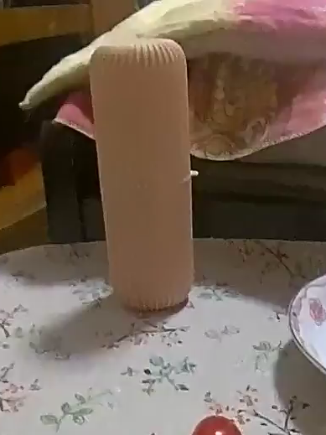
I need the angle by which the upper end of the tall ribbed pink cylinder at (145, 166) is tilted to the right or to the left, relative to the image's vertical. 4° to the left
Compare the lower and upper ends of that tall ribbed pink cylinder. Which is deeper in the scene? the lower end
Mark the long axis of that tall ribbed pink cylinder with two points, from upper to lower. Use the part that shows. (134, 24) and (155, 312)
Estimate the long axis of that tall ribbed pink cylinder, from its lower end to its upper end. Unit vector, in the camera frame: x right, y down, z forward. (-0.05, -0.93, -0.35)
